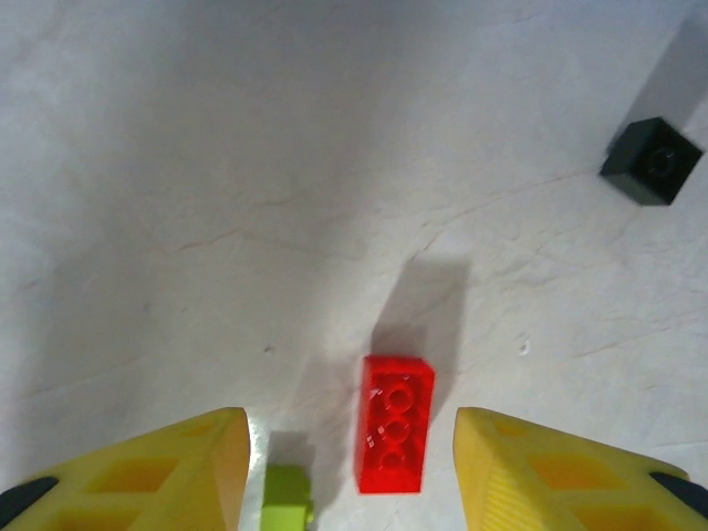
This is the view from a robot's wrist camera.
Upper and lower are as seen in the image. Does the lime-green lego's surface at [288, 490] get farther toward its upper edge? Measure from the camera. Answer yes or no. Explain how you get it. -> Normal (right, down, forward): x=0.12, y=-0.99, z=-0.11
Result: Yes.
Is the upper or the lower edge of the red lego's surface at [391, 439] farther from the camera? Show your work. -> Normal (right, down, forward): x=0.18, y=0.09, z=-0.98
Result: Lower.
